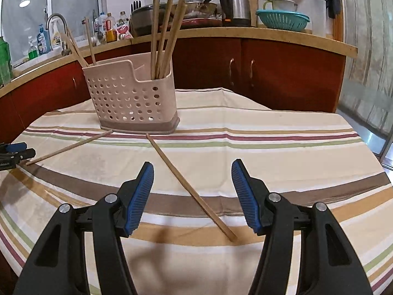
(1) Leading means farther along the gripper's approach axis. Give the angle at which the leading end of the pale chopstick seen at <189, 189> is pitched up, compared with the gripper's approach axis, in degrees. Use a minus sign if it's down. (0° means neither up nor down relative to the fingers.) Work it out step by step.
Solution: Ends: upper <146, 133>; lower <236, 240>
Axis, lower to upper (right, down, forward): x=-0.56, y=-0.50, z=0.66
Fingers: x=-0.03, y=-0.39, z=0.92
Result: 13
